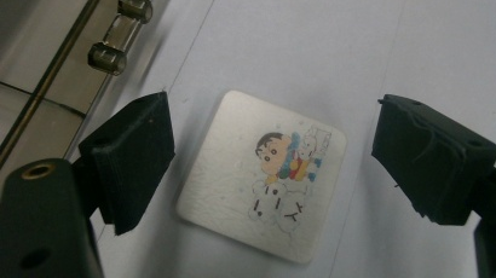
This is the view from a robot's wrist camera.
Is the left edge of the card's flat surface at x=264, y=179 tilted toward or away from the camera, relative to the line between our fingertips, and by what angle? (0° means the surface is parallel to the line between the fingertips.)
Toward by 1 degree
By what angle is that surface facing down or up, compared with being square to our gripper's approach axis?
Up by 26 degrees
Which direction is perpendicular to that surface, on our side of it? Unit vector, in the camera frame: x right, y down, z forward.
(-0.01, -0.12, -0.99)
